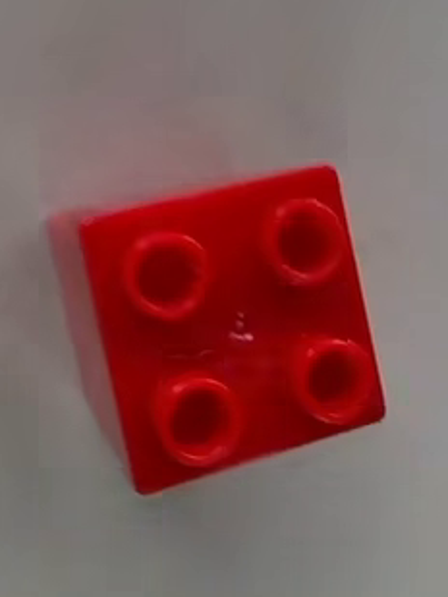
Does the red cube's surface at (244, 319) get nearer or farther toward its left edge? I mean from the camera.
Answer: Nearer.
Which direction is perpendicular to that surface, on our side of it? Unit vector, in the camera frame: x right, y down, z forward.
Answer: [0.32, 0.08, -0.95]
